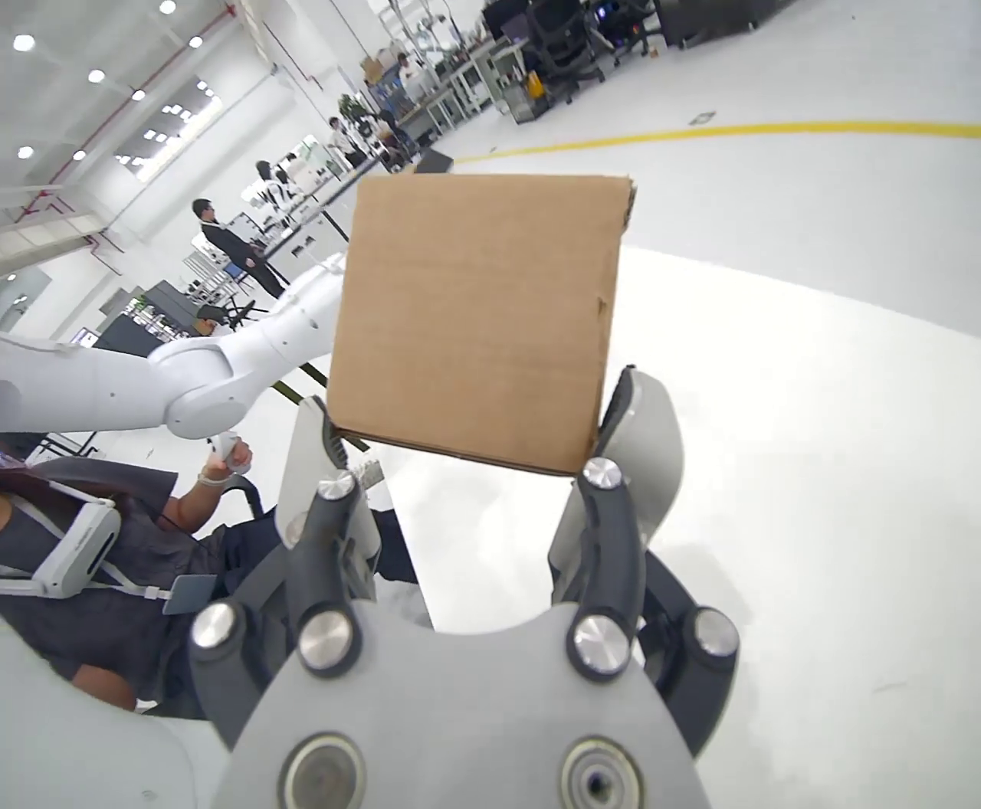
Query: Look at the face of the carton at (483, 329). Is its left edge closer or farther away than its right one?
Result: farther away
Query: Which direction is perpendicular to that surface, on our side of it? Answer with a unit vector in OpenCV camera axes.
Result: [-0.14, 0.03, -0.99]
